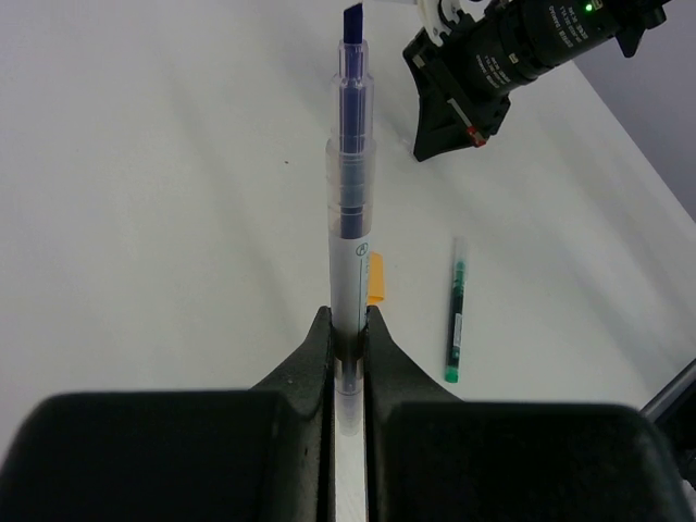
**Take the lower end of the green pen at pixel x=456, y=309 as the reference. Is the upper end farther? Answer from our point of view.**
yep

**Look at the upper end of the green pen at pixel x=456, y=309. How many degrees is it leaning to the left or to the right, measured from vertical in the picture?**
4 degrees to the right

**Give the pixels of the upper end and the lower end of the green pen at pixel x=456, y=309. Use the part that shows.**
x=461, y=237 and x=451, y=382

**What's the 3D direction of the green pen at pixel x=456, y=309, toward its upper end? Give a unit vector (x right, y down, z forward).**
x=0.20, y=-0.82, z=0.54

